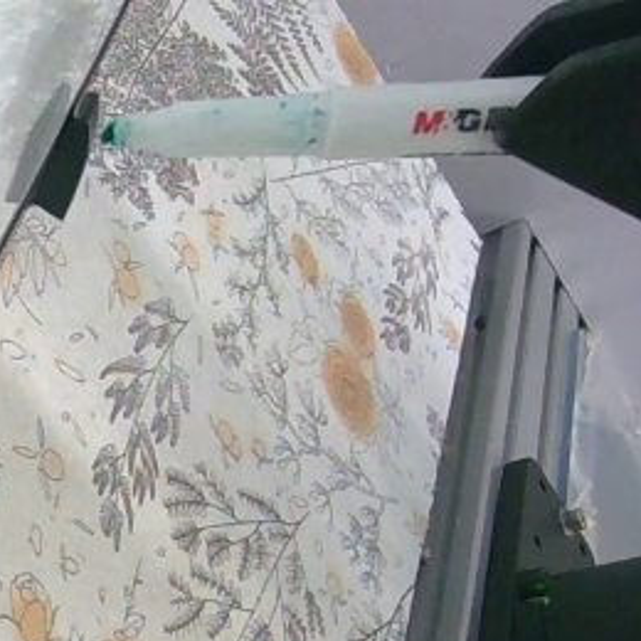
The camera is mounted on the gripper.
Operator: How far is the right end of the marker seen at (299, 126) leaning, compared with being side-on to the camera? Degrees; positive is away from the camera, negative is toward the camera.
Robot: 0
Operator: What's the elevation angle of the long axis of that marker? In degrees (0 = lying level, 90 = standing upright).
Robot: 54°
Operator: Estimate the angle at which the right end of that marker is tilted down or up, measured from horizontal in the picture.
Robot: 2° up
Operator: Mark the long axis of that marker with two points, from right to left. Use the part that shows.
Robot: (532, 115) and (102, 133)
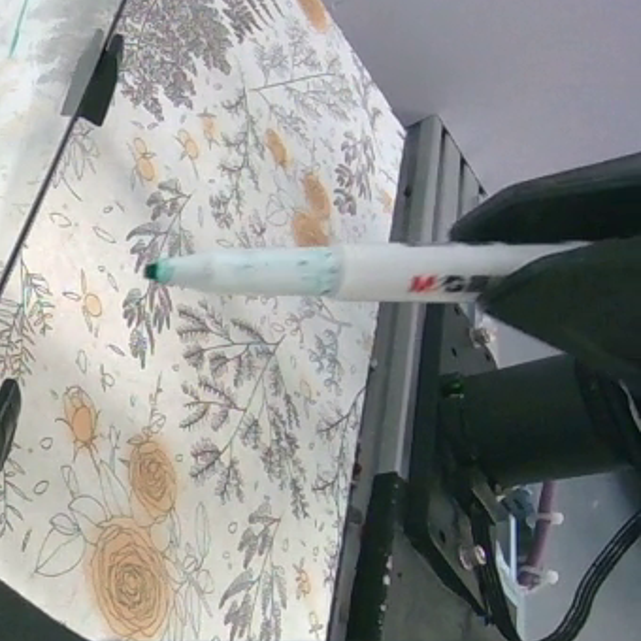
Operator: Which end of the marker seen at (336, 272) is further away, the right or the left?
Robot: Right
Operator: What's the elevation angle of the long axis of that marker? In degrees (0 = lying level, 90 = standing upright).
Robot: 52°
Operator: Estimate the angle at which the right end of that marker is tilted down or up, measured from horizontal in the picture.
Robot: 0°
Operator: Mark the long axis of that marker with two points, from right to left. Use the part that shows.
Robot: (579, 271) and (144, 272)
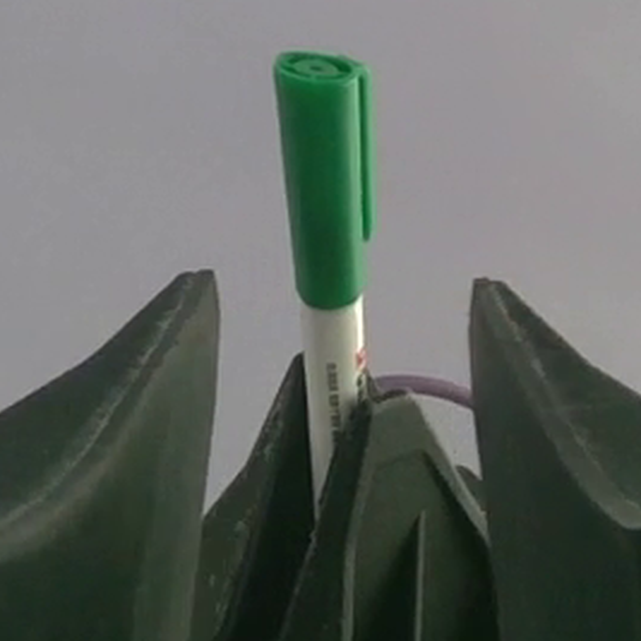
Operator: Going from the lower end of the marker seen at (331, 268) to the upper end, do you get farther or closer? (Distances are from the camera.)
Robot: Closer
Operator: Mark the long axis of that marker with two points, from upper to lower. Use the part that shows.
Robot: (330, 52) and (332, 492)
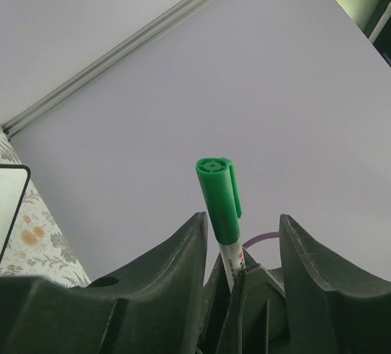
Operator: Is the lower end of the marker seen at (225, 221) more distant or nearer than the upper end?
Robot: More distant
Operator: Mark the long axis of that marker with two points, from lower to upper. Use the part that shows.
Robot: (238, 289) and (213, 156)
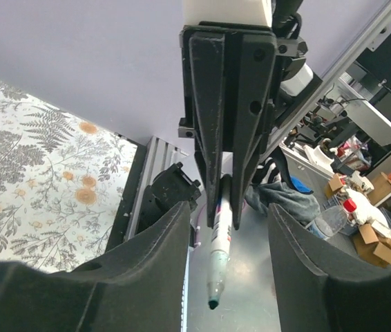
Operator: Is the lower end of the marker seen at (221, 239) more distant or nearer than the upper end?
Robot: Nearer
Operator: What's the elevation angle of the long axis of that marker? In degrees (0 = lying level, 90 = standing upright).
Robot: 7°
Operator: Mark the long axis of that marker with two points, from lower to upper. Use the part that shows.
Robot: (214, 309) and (227, 176)
